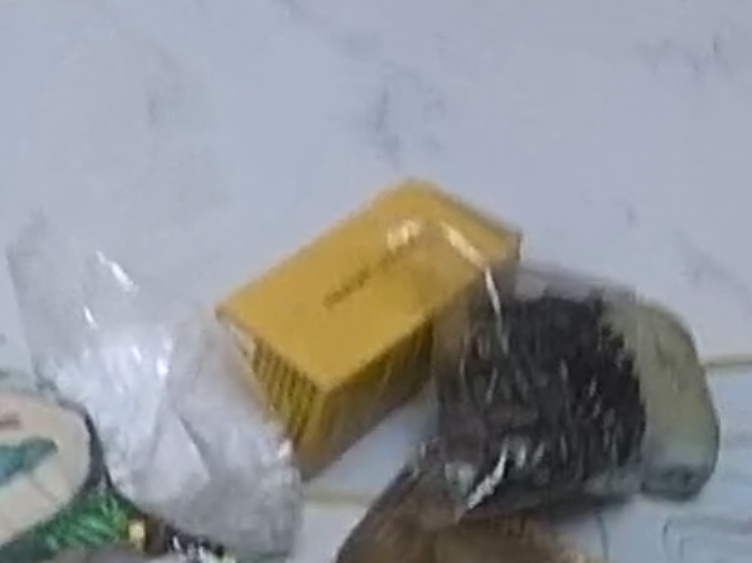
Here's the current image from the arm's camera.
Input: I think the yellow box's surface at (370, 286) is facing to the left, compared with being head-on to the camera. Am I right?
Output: no
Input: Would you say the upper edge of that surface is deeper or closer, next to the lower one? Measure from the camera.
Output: deeper
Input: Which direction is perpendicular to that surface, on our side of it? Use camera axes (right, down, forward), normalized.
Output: (0.24, -0.71, -0.66)
